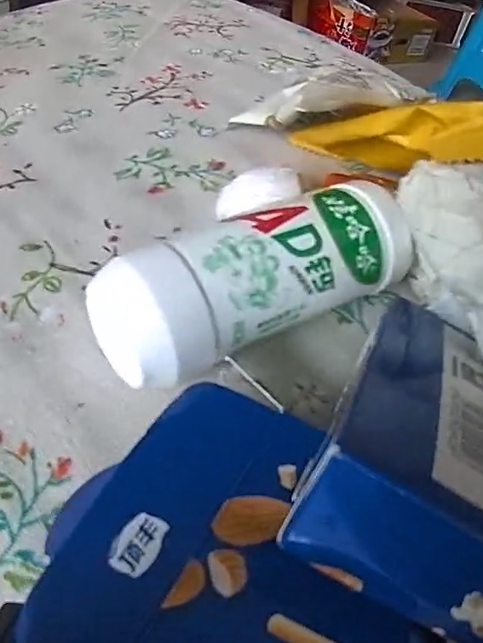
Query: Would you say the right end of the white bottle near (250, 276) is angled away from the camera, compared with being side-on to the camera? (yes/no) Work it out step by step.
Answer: Ends: right (405, 216); left (99, 347)
Axis, left to right (right, down, forward): x=0.82, y=-0.40, z=0.42
Result: Yes.
